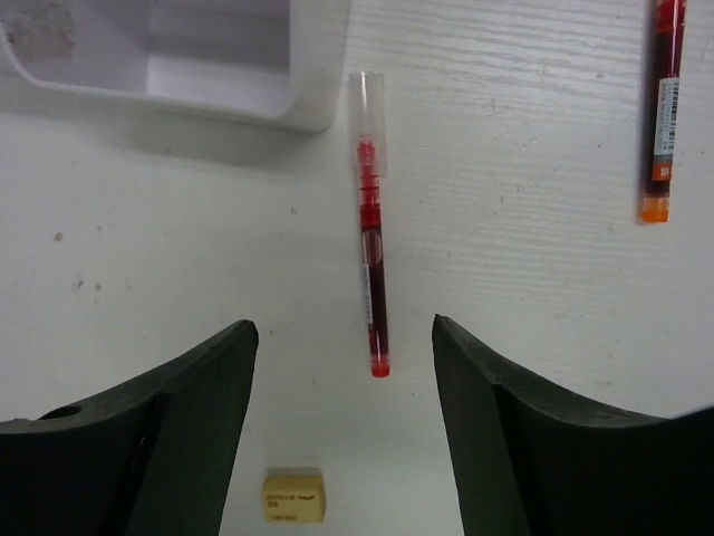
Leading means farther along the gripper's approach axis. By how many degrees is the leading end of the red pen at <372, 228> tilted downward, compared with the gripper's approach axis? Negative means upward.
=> -51
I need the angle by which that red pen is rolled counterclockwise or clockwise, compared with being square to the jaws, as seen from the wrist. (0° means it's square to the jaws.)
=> 3 degrees counterclockwise
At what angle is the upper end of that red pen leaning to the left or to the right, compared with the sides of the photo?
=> 2 degrees to the left
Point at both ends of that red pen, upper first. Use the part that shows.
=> <365, 71> and <378, 377>
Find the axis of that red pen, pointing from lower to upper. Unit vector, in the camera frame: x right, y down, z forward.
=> x=-0.05, y=-0.98, z=-0.18
